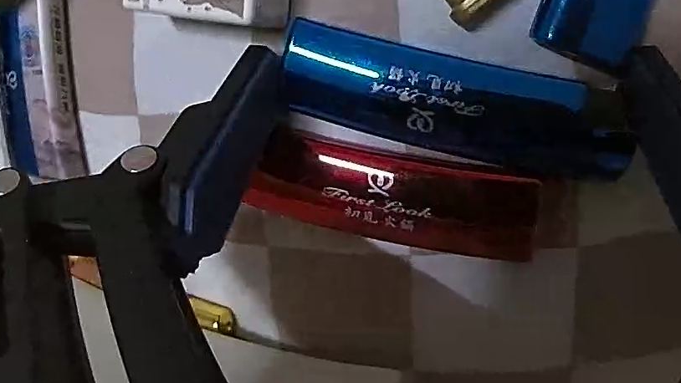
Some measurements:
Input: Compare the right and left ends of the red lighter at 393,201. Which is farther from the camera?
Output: left
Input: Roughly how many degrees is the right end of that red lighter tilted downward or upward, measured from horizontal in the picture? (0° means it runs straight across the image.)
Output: 12 degrees down
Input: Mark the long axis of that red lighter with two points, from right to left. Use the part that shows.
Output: 536,224 and 252,163
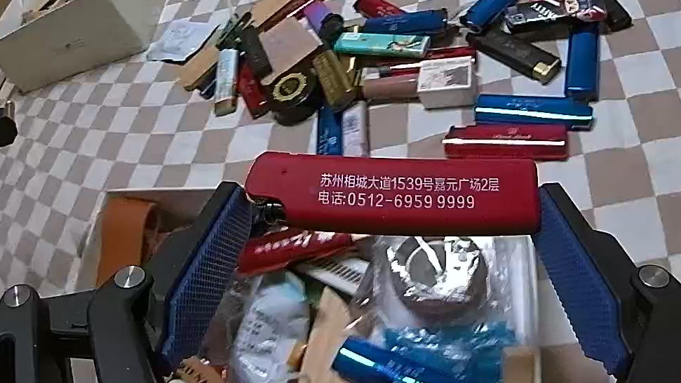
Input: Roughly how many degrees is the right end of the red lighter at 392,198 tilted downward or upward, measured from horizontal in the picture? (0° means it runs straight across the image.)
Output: 2 degrees down
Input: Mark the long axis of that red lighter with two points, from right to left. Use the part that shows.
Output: 540,196 and 244,189
